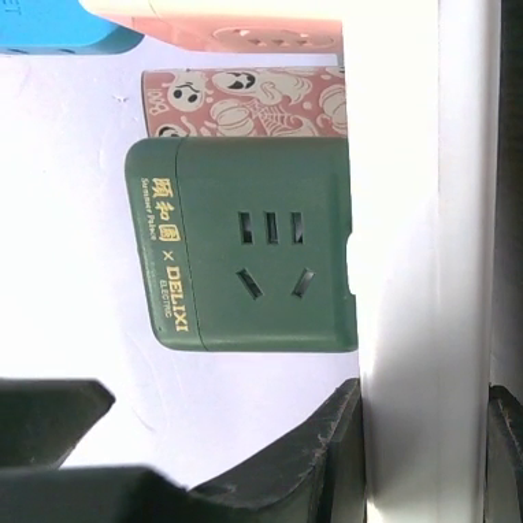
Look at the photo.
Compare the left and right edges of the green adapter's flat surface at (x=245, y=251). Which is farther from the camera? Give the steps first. Normal (right, down, forward): [-0.38, 0.16, -0.91]
Result: left
